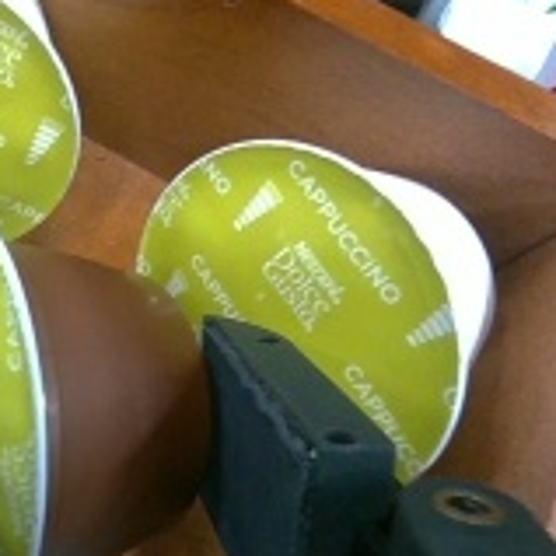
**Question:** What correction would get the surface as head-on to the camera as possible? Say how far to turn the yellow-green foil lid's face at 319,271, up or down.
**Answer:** turn it up by 13 deg

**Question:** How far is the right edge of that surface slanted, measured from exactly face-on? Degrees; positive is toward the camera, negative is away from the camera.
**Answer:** 31

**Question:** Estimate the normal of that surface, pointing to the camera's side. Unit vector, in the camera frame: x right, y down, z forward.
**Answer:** [-0.55, 0.21, -0.81]

